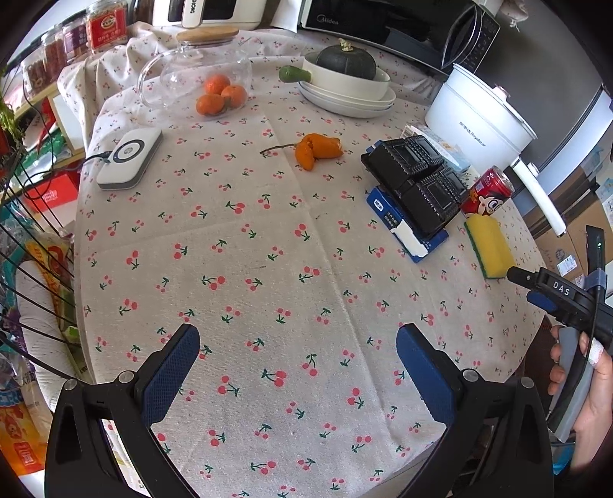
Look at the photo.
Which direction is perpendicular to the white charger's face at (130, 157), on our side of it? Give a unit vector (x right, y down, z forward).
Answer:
(0.24, -0.45, -0.86)
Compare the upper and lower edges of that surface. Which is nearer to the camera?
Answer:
The lower edge.
